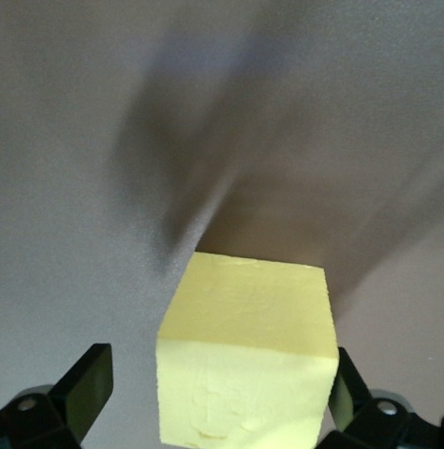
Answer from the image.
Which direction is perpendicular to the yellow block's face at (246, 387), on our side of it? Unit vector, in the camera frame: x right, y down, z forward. (-0.16, 0.38, -0.91)
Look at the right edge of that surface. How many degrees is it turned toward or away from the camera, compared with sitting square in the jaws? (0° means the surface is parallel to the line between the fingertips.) 6° toward the camera
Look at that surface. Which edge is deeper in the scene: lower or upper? the lower edge
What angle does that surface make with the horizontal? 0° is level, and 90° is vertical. 3°
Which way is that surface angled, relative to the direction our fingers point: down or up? down
